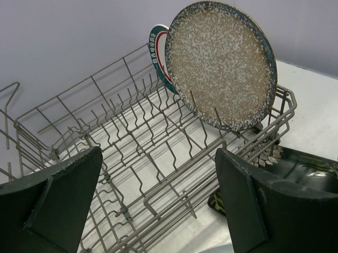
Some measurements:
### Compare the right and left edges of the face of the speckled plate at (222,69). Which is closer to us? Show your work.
Normal (right, down, forward): x=-0.72, y=0.52, z=-0.47
Result: The right edge.

